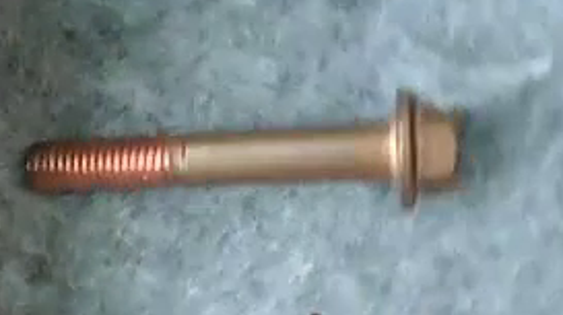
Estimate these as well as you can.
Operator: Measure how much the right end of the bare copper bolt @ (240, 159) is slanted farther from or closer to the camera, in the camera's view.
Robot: 16° closer to the camera
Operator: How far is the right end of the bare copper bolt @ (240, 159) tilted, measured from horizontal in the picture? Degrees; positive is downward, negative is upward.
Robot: -2
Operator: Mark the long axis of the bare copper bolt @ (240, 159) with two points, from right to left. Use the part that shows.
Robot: (461, 152) and (25, 165)
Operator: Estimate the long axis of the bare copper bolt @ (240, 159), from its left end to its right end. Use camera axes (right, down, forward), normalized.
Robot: [0.98, -0.03, -0.22]
